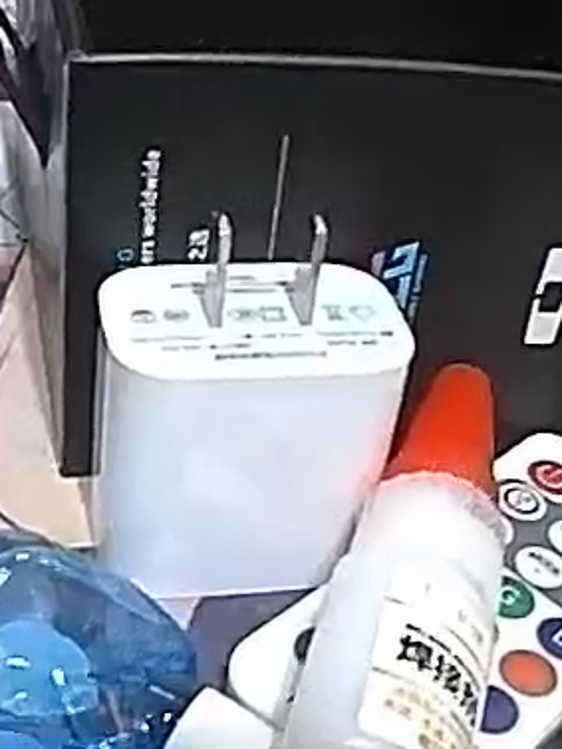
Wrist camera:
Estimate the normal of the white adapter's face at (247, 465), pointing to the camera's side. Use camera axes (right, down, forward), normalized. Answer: (0.23, 0.56, -0.80)
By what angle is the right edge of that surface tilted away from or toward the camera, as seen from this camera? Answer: away from the camera by 16 deg
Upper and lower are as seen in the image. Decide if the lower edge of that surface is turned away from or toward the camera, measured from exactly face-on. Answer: away from the camera
